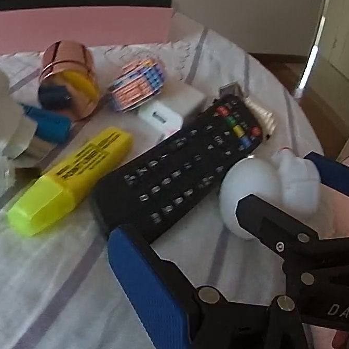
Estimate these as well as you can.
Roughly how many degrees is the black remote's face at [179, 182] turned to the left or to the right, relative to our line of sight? 28 degrees right.
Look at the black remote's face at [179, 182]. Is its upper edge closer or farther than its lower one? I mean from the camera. Farther.
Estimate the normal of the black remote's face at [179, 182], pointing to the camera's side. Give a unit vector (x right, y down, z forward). x=0.41, y=-0.42, z=-0.81
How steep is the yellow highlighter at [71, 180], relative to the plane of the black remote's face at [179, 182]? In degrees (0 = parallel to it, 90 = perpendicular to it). 16 degrees.
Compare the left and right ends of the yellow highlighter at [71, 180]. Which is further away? Right.
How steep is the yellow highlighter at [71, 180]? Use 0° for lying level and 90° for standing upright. 4 degrees.
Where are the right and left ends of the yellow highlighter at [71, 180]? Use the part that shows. [126, 129] and [13, 228]
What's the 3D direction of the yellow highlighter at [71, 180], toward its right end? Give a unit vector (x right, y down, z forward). x=0.35, y=-0.52, z=0.78
